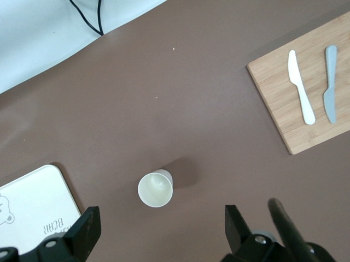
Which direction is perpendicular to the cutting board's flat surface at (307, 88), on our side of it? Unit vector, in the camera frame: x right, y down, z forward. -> [-0.11, 0.04, -0.99]
